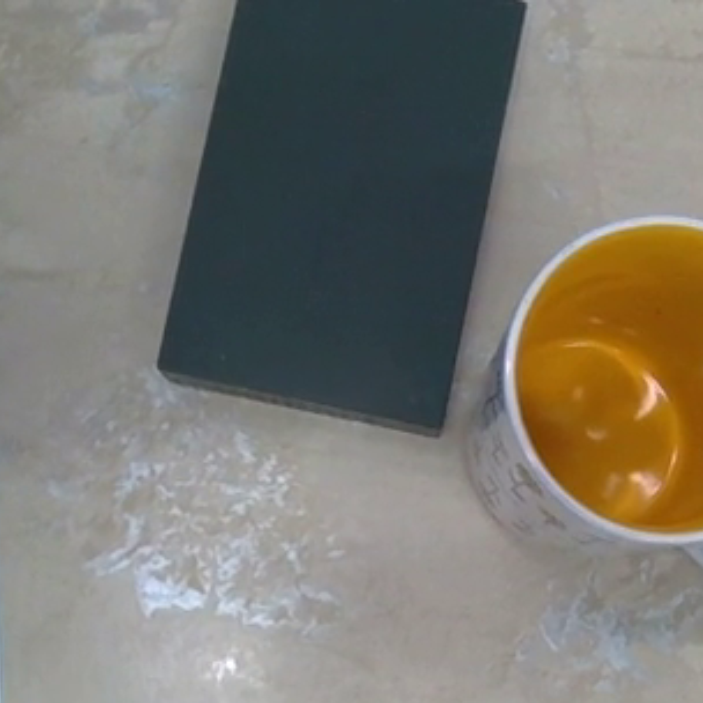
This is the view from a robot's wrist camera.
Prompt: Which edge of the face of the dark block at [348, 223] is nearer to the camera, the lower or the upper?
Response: The lower edge

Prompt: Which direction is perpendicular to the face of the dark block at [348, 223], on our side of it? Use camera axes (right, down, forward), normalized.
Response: x=0.00, y=-0.24, z=-0.97

